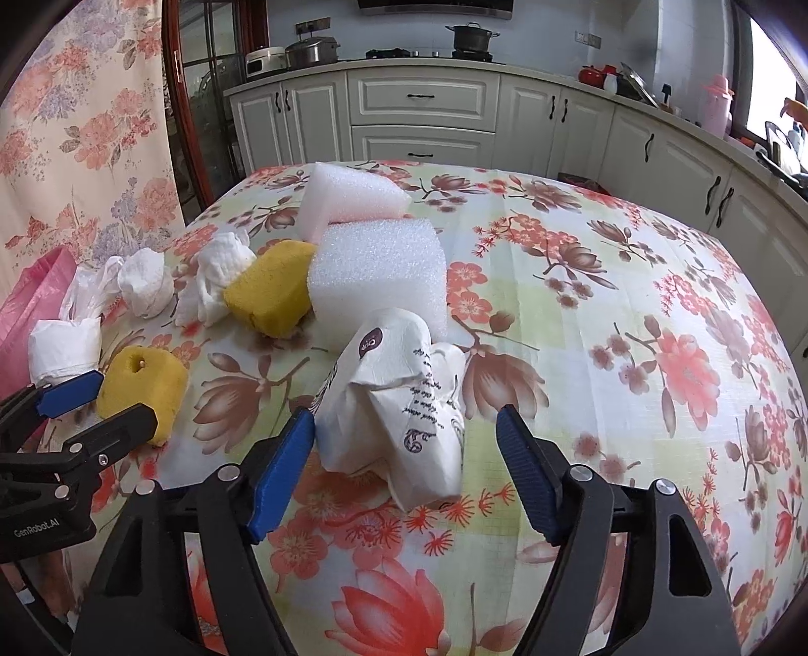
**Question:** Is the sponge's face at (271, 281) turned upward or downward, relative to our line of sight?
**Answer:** up

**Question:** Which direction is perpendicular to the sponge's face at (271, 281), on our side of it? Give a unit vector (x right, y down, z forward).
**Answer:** x=-0.02, y=-0.61, z=-0.79

